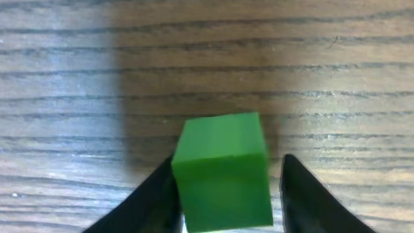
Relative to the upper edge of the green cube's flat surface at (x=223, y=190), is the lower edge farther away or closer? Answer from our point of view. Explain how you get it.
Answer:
Normal (right, down, forward): (-0.04, 0.32, -0.94)
Result: Farther away
